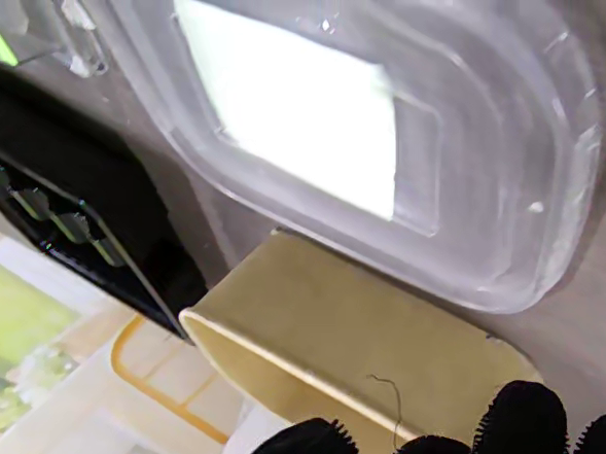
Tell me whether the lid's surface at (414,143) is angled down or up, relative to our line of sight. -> Down
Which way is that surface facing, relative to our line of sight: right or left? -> Left
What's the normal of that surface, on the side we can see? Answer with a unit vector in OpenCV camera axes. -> x=-0.58, y=0.69, z=-0.43
